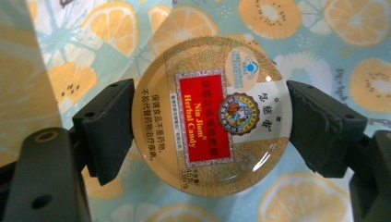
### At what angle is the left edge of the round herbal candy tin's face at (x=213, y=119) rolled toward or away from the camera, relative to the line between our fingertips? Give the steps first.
Normal (right, down, forward): (0.01, 0.00, -1.00)
Line between the fingertips: (1.00, 0.00, 0.00)
Result: 0 degrees

